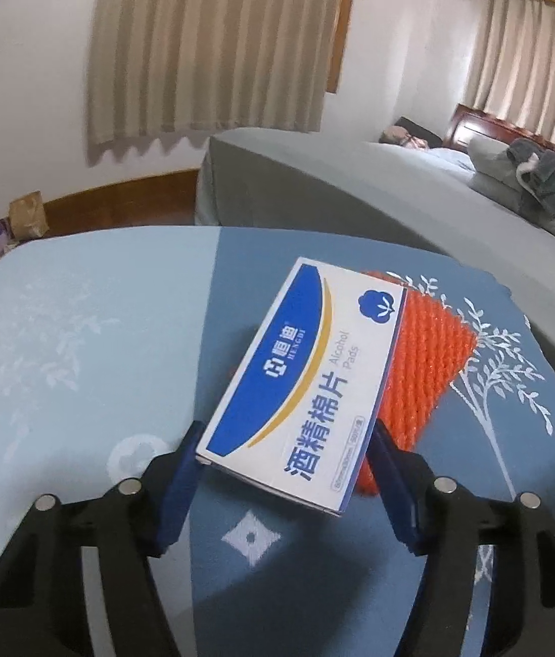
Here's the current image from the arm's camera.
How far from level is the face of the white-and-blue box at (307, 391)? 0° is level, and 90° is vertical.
14 degrees
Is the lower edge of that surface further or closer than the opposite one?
Closer
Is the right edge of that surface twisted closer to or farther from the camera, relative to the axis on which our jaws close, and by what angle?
Closer by 3 degrees
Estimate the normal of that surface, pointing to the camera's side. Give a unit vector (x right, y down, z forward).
x=-0.06, y=-0.59, z=-0.80
